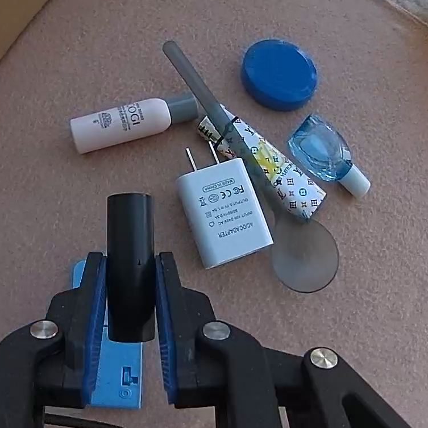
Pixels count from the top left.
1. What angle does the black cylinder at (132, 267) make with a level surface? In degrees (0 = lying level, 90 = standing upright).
9 deg
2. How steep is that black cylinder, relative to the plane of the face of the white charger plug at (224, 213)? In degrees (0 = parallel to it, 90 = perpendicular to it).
8 deg
